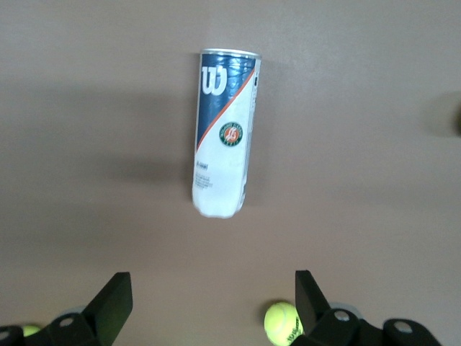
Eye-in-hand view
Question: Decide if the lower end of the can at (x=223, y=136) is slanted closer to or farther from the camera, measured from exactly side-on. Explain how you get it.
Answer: Ends: lower (x=215, y=217); upper (x=231, y=49)
Axis, upper to lower (right, down, forward): (-0.10, 0.95, 0.30)
Result: farther from the camera

